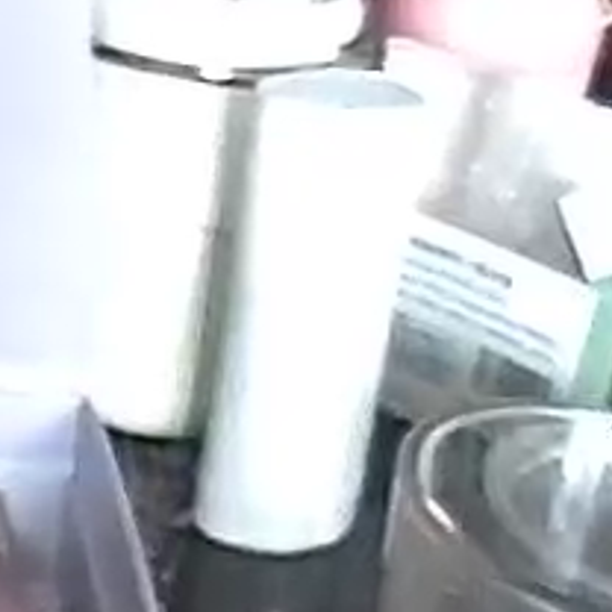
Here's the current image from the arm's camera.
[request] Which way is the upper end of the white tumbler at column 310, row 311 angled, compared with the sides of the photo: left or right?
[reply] Right
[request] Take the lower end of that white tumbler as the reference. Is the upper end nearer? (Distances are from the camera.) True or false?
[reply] True
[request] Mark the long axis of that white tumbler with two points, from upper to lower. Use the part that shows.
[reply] column 353, row 69 and column 264, row 554
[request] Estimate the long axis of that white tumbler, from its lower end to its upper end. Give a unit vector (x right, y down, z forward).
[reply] (0.17, -0.91, -0.37)
